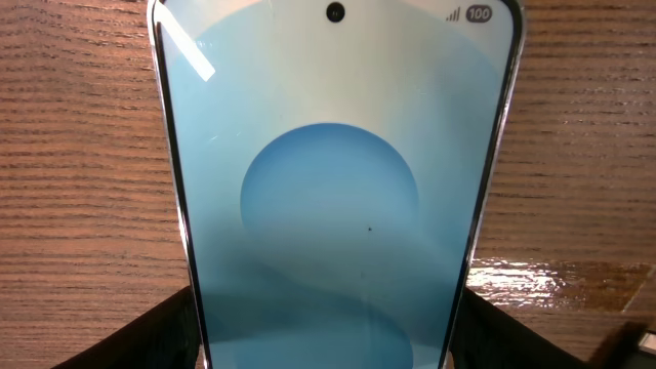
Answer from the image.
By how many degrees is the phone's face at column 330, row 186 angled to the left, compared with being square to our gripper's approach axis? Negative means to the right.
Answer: -2
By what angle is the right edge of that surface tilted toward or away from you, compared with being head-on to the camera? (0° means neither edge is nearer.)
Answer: Away from me by 2°
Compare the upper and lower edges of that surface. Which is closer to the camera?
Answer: The upper edge
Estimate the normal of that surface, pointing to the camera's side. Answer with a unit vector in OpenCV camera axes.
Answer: x=0.02, y=0.31, z=-0.95
